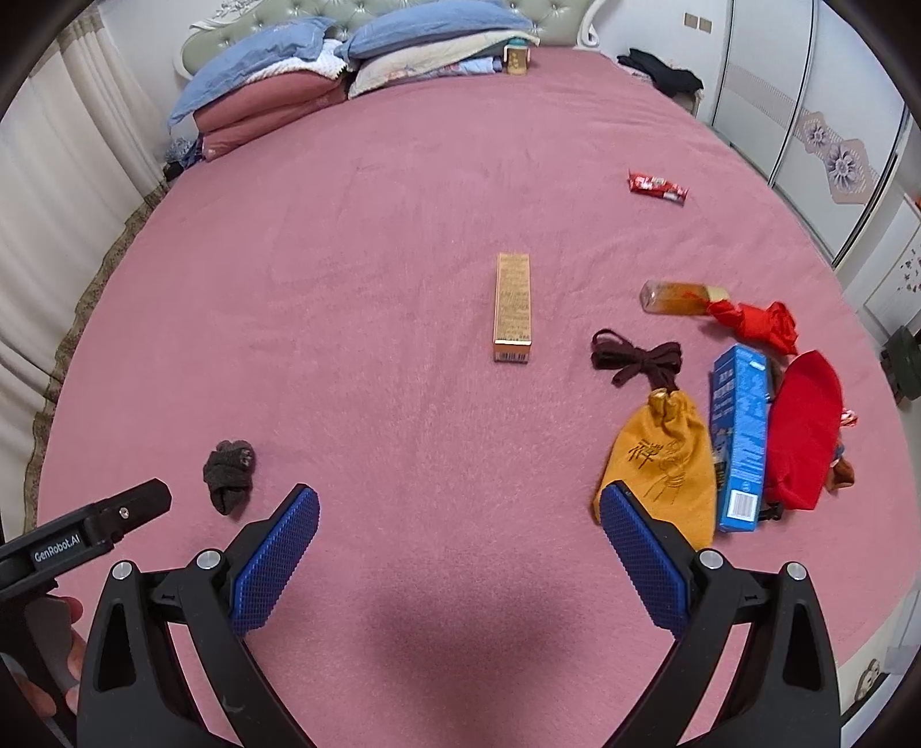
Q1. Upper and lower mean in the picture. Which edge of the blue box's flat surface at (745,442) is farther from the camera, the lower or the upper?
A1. the upper edge

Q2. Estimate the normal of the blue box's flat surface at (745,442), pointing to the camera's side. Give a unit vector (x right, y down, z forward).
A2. (-0.10, -0.38, -0.92)

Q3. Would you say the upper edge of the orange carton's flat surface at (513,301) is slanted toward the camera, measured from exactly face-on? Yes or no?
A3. no

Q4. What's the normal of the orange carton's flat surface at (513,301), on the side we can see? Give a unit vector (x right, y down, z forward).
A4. (-0.11, -0.47, -0.88)

